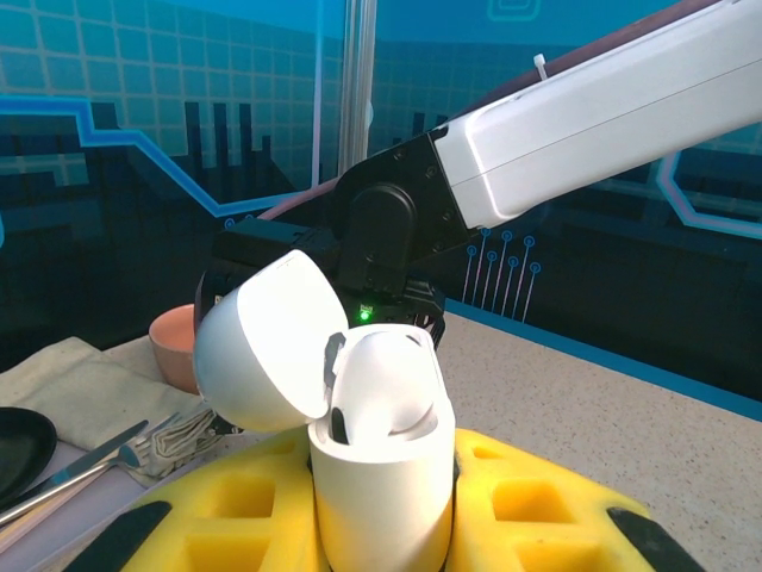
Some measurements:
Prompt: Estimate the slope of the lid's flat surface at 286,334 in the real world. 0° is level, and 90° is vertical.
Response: 54°.

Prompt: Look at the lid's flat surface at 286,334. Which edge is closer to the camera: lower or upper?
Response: Lower.

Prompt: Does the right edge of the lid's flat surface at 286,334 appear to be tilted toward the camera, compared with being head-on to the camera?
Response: No.

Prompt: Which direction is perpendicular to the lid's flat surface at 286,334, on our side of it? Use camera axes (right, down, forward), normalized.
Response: (0.87, -0.46, -0.17)

